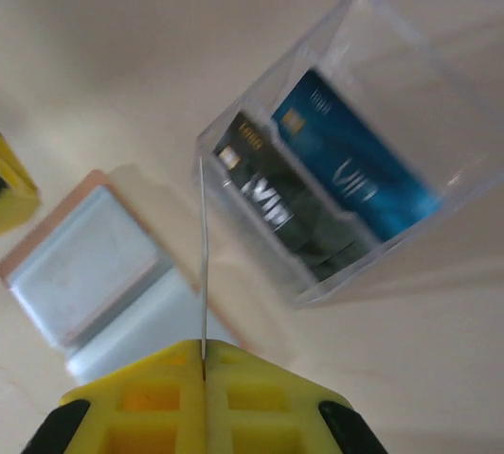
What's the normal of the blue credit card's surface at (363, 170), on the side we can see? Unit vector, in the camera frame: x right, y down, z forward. x=-0.39, y=0.18, z=-0.90
